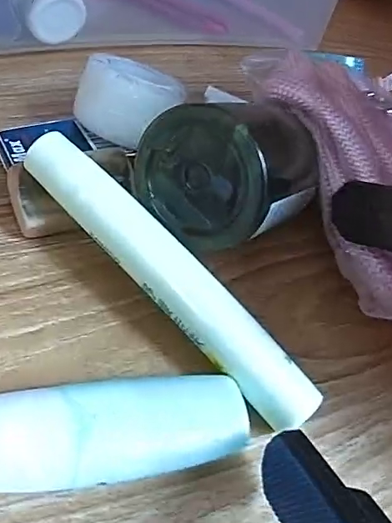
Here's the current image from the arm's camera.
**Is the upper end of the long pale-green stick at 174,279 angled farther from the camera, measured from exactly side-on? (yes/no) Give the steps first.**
Ends: upper 34,143; lower 306,421
Axis, lower to upper (right, down, forward): (-0.70, -0.69, 0.16)
Result: Yes

